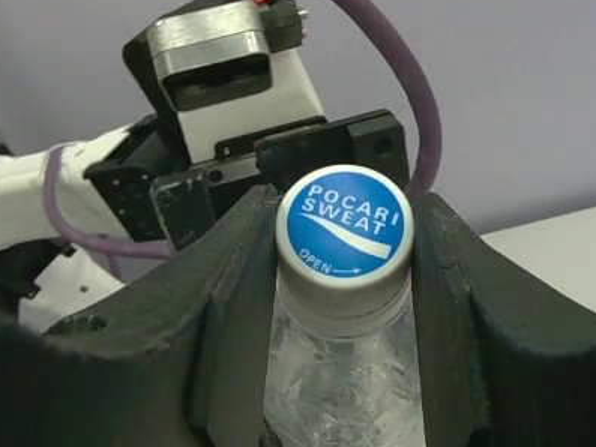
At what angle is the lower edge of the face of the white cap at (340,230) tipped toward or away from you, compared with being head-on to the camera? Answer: Toward by 25°.
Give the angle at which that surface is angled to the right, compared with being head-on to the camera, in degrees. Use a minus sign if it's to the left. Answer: -3
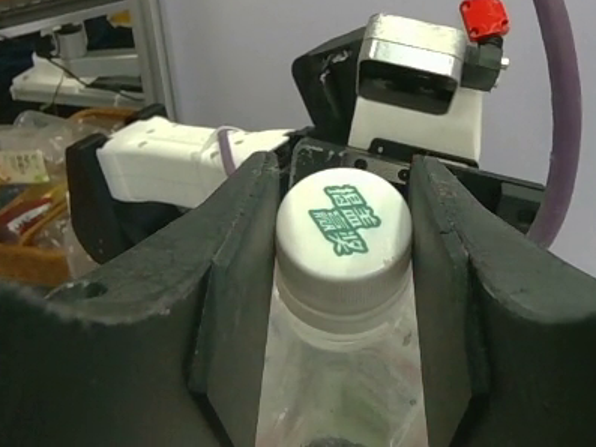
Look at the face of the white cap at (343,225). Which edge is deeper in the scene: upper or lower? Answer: Upper.
